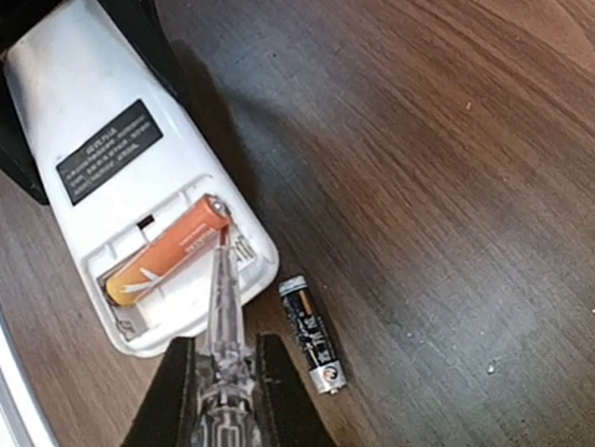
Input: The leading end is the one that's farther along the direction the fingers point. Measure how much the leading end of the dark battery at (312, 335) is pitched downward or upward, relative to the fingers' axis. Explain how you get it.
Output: Ends: upper (290, 279); lower (334, 392)
Axis, lower to upper (right, down, forward): x=-0.37, y=-0.89, z=0.28
Fingers: x=-0.13, y=-0.63, z=0.77
Result: 31 degrees upward
